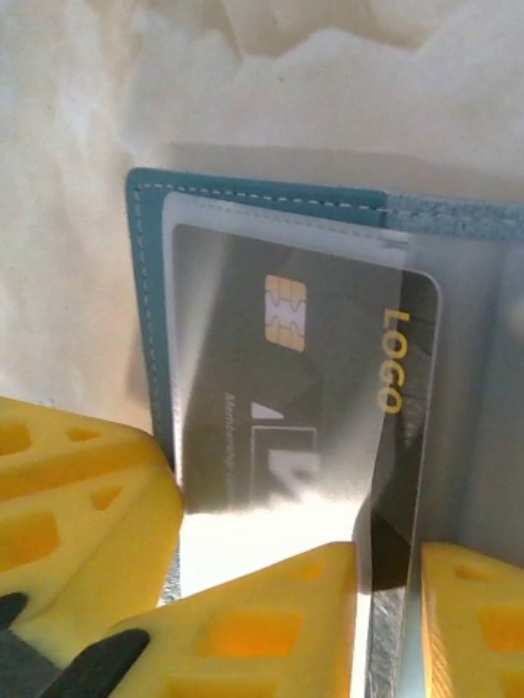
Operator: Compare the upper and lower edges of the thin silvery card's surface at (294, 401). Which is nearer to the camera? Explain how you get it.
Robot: Normal (right, down, forward): x=-0.65, y=0.22, z=-0.73
Result: Upper.
